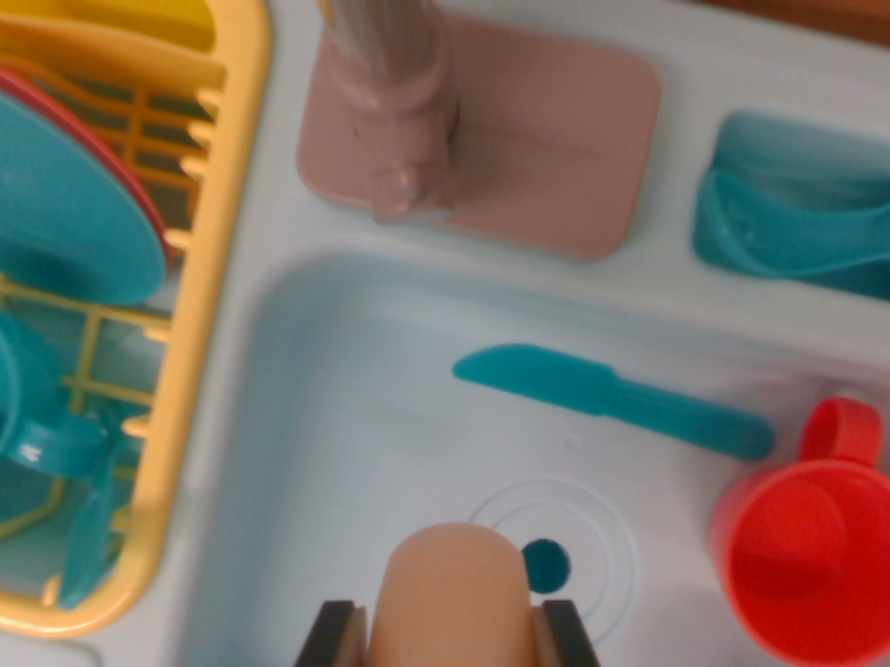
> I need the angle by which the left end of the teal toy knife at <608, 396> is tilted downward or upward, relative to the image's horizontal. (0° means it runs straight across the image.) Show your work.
Ends: left <458, 350>; right <772, 445>
Result: upward by 17 degrees
